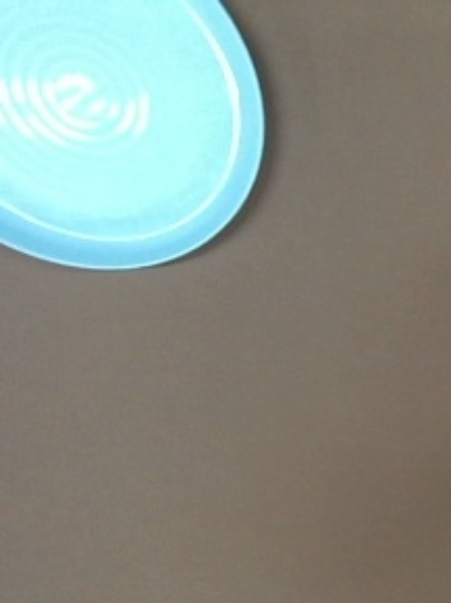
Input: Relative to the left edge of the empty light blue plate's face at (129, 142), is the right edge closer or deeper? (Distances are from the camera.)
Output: Closer.
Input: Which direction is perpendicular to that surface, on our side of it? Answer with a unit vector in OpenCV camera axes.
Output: x=-0.13, y=0.14, z=-0.98
